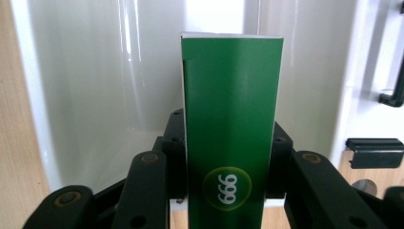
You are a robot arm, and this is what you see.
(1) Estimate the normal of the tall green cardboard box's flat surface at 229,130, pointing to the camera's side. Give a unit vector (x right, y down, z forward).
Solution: x=0.03, y=0.30, z=-0.95
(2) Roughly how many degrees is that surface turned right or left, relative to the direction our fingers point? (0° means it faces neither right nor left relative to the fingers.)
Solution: 1° right.
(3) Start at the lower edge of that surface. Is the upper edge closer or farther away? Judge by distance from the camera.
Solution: Closer.
